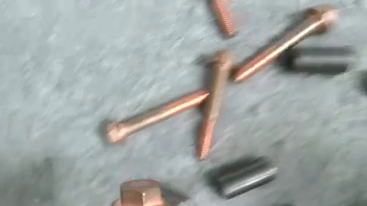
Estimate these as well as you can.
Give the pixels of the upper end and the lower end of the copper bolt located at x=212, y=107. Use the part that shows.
x=226, y=51 and x=200, y=159
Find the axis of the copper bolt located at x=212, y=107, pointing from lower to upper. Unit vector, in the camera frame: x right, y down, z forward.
[0.22, -0.94, 0.25]
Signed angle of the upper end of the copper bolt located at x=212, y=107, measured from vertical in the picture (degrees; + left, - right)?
-14
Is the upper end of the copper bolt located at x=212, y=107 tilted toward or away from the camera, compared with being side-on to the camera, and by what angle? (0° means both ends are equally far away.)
away by 15°
